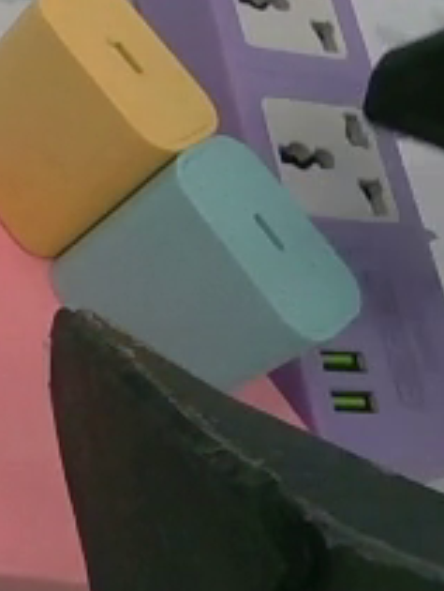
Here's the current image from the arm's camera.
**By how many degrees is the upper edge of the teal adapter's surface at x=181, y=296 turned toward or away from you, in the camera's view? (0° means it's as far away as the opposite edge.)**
Toward me by 25°.

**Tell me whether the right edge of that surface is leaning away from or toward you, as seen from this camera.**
Toward me.

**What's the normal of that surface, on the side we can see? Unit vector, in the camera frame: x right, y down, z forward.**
[-0.40, 0.38, -0.84]

